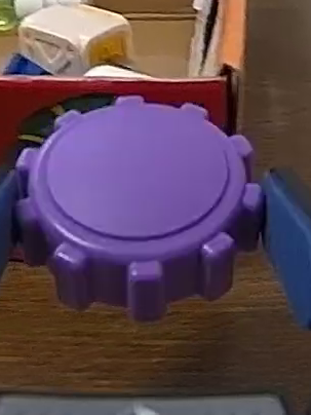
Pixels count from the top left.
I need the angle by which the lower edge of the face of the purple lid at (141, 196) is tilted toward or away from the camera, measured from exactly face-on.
Toward the camera by 38 degrees.
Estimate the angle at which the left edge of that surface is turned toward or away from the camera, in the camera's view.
0 degrees.
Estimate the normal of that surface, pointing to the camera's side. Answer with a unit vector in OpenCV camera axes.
x=0.02, y=-0.61, z=-0.79
